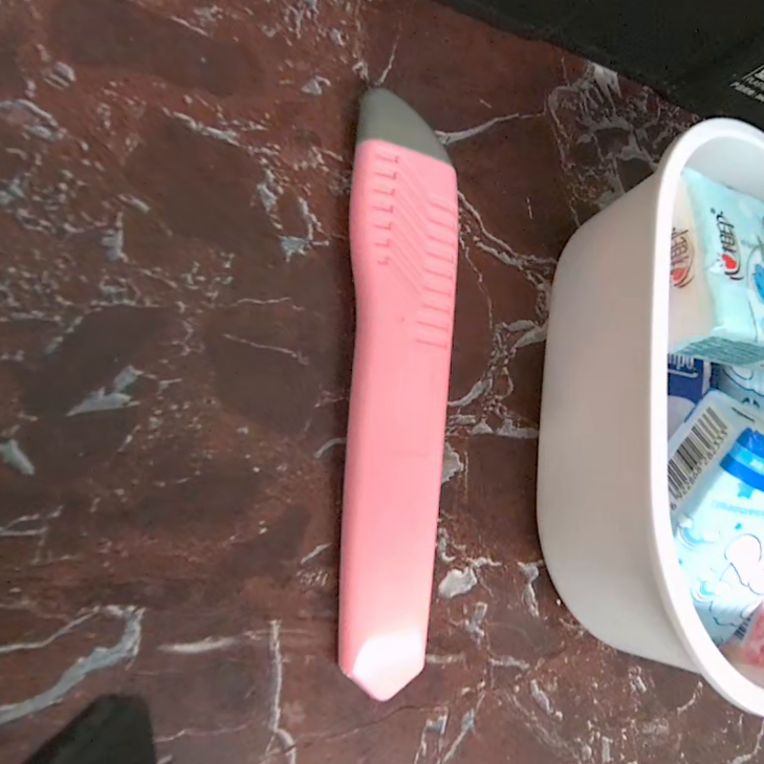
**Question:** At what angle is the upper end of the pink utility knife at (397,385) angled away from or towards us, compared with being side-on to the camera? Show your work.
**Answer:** Ends: upper (412,92); lower (381,700)
Axis, lower to upper (right, down, forward): (0.05, -0.99, 0.14)
Result: Away by 9°

